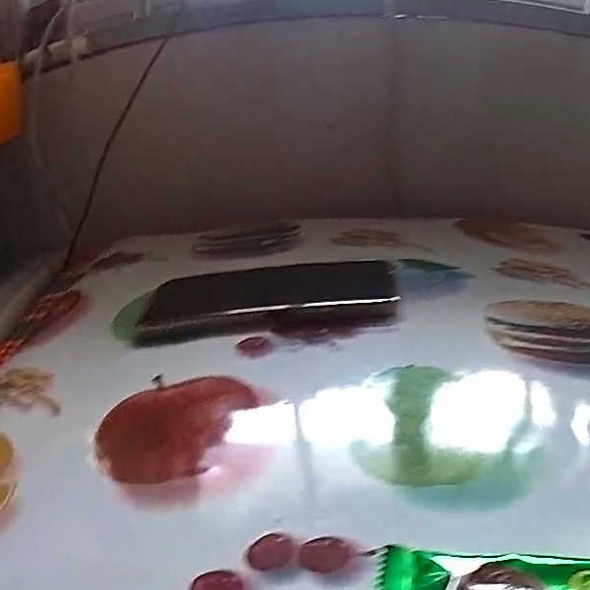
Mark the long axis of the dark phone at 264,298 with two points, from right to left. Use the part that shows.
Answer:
398,284 and 132,322
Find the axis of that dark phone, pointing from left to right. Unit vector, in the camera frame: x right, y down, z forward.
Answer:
x=1.00, y=-0.09, z=-0.01
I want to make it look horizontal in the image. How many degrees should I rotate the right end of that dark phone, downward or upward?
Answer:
turn it 8 degrees downward
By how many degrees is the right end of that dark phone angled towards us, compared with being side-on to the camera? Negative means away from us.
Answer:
4
